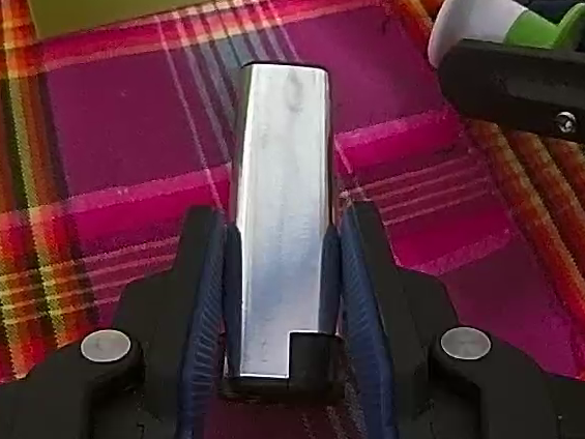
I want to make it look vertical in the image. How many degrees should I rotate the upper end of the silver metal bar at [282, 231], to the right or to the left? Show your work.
Ends: upper [284, 63]; lower [279, 398]
Result: Turn it left by 1 degree
